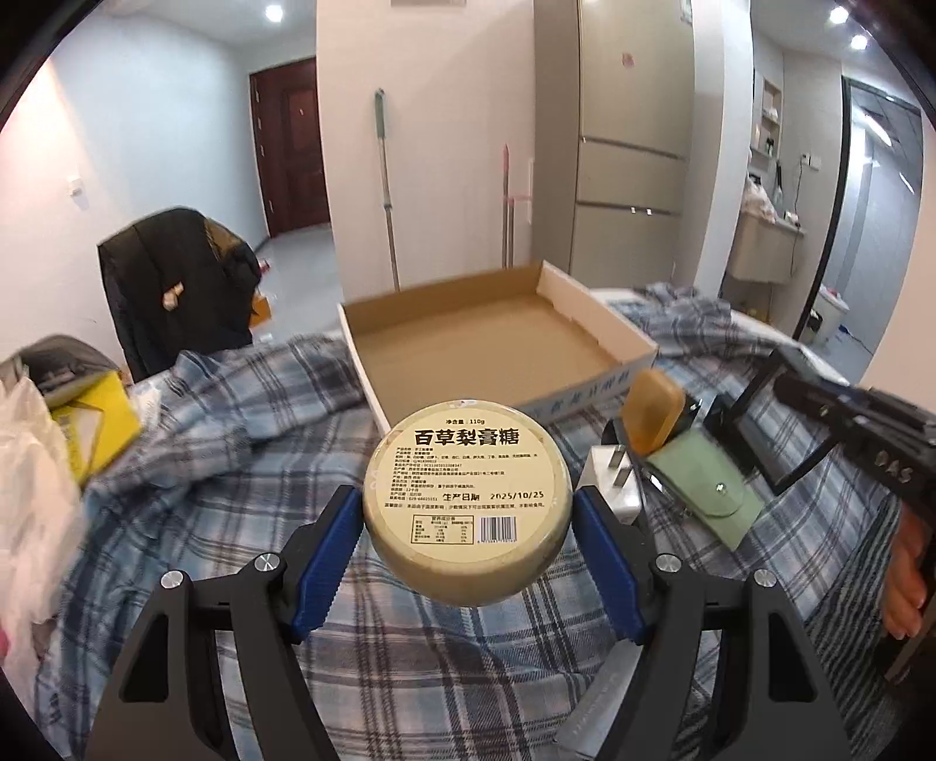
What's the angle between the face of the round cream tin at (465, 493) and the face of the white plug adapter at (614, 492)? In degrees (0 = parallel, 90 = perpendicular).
8°
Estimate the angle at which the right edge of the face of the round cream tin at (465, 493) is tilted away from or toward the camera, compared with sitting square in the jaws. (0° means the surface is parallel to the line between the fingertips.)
3° toward the camera
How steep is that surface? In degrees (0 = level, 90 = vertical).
8°
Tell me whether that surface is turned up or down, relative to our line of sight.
up
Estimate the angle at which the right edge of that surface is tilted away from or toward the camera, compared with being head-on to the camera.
3° toward the camera
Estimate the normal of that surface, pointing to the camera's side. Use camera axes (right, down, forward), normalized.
(-0.04, -0.68, -0.73)
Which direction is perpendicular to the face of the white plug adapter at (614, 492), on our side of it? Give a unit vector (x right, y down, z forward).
(0.01, -0.77, -0.63)
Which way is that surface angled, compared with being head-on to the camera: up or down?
up
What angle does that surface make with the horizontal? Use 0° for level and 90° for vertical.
1°
